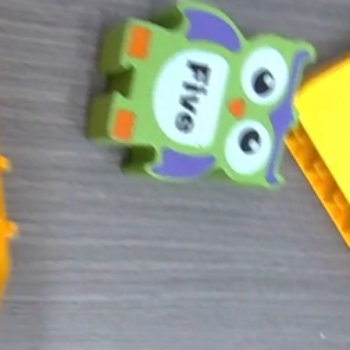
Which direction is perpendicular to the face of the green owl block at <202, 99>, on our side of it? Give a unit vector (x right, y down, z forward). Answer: x=0.50, y=0.03, z=-0.87
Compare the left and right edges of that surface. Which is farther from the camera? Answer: right
